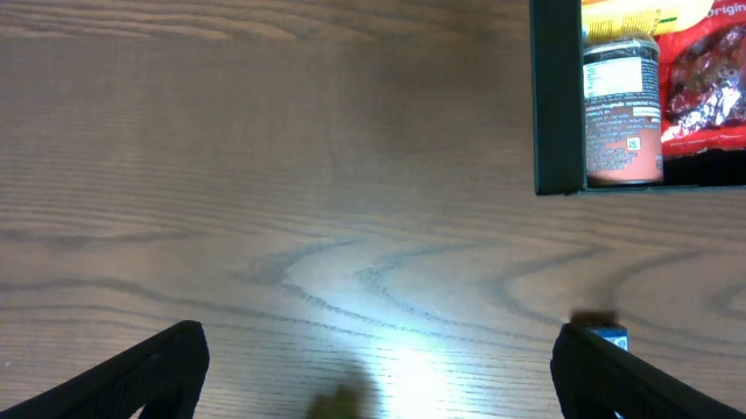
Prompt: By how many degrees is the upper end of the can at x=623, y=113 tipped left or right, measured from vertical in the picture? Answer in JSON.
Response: {"direction": "left", "degrees": 1}

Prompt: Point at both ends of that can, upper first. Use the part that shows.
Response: x=621, y=38 and x=625, y=185

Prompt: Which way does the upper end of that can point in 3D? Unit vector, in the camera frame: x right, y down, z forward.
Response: [-0.03, -1.00, -0.01]

